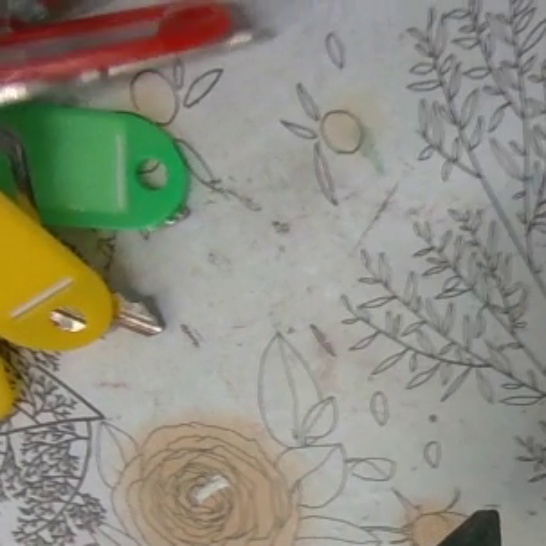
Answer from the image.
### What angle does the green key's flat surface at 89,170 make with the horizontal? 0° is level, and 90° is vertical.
7°

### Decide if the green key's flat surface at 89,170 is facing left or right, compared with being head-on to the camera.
Left

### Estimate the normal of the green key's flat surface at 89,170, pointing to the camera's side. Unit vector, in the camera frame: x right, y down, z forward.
x=-0.24, y=0.12, z=-0.96

